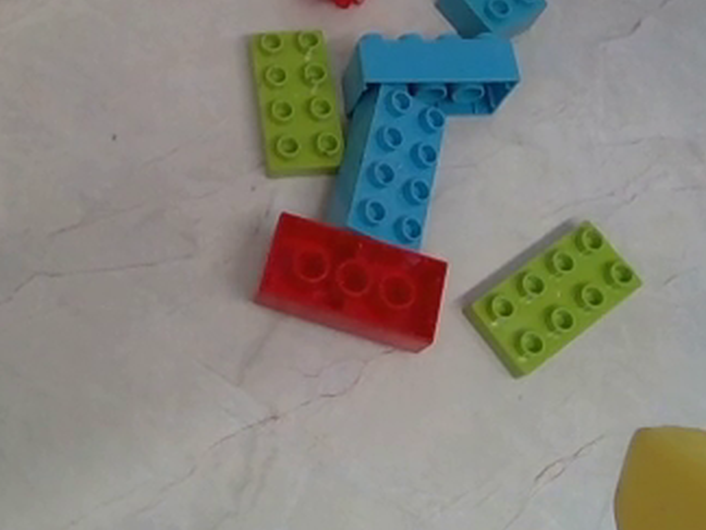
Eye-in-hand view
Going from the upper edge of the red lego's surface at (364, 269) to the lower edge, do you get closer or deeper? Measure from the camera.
closer
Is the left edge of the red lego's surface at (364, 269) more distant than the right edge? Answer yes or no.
no
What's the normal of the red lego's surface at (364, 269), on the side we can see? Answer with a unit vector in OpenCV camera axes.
x=0.20, y=-0.21, z=-0.96
